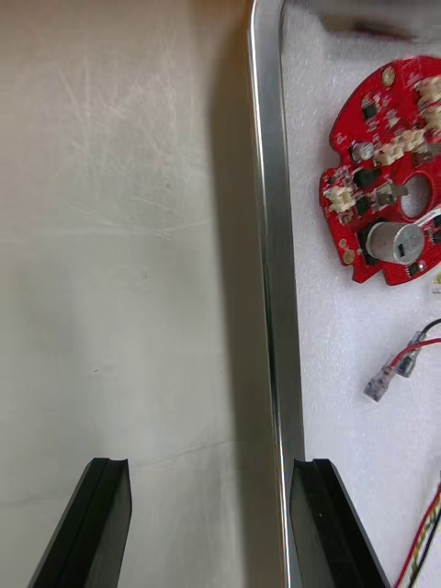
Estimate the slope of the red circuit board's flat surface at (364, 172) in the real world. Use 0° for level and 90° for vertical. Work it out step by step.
Normal (right, down, forward): x=0.28, y=0.13, z=-0.95
Up: x=0.35, y=0.13, z=-0.93
Result: 4 deg.
